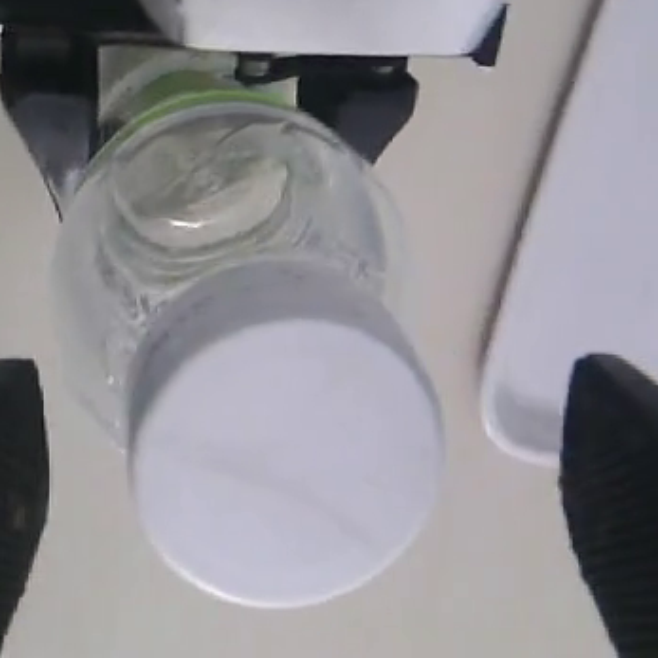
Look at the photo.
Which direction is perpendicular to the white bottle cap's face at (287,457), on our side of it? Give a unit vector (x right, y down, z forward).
x=0.27, y=0.29, z=-0.92

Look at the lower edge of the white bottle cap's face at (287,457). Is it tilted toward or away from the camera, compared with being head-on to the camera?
Away.

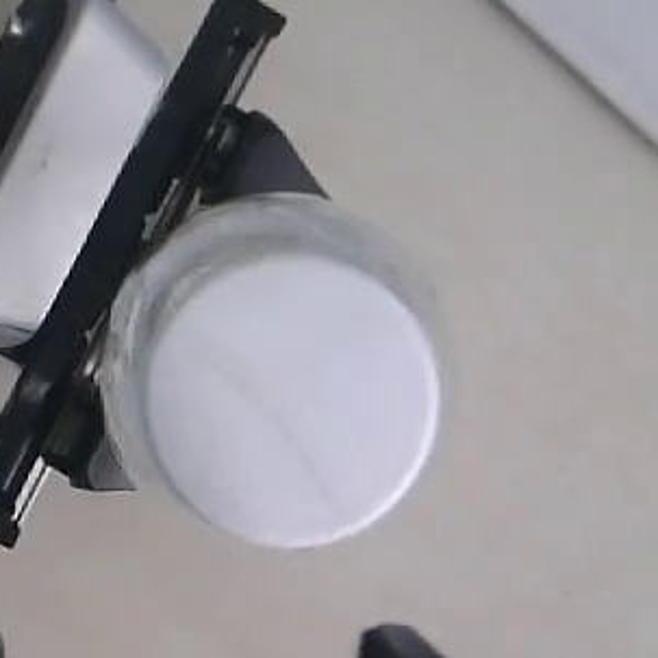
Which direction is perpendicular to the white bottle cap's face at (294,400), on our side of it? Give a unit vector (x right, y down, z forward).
x=0.08, y=-0.09, z=-0.99

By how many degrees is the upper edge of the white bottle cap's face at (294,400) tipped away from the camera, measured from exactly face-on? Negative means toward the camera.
1

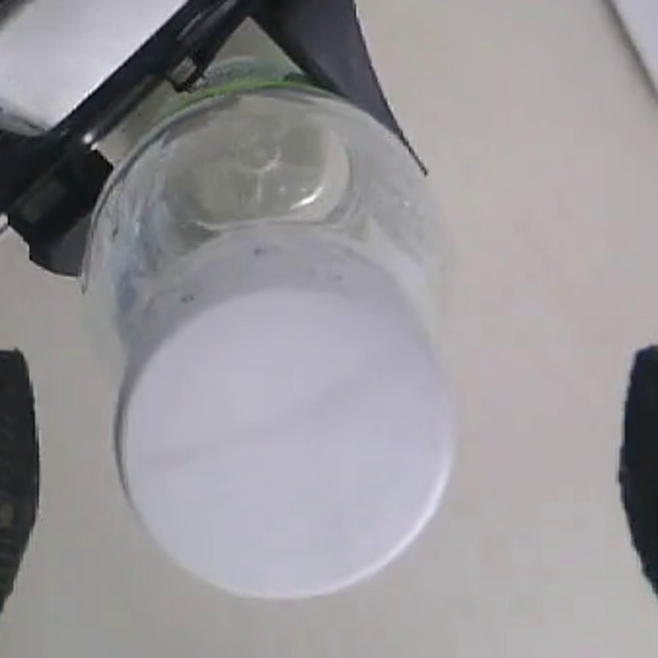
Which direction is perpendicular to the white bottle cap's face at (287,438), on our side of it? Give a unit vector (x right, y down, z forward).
x=0.07, y=0.16, z=-0.98

